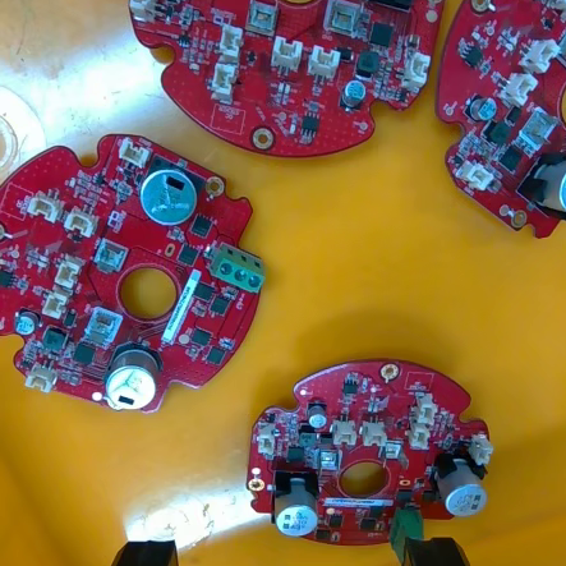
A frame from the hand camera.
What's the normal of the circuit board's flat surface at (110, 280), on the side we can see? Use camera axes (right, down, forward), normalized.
(0.21, 0.27, -0.94)
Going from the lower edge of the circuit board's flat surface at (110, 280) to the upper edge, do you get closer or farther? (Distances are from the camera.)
Closer.
